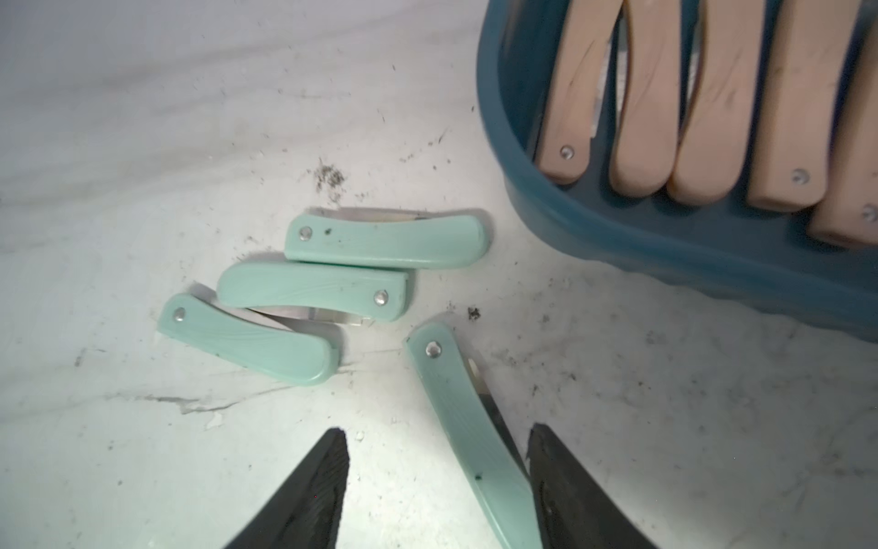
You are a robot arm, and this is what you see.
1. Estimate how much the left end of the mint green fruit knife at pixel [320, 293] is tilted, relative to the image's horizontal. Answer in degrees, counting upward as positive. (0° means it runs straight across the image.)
5
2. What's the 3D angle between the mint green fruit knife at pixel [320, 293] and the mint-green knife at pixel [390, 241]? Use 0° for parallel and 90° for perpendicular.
1 degree
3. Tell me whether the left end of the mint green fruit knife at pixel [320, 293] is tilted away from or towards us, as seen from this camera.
away from us
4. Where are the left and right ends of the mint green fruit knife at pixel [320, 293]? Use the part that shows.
[217, 285] and [406, 300]
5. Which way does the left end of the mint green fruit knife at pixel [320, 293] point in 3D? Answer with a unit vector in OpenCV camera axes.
x=-0.99, y=-0.06, z=0.15
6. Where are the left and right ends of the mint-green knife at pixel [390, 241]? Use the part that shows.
[284, 236] and [488, 246]
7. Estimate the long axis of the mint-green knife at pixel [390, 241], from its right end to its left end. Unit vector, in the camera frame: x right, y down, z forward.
x=-0.99, y=-0.06, z=0.14
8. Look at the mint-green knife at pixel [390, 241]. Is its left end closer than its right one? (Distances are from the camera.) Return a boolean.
false
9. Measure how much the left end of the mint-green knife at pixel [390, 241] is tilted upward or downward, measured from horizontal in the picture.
upward by 3 degrees
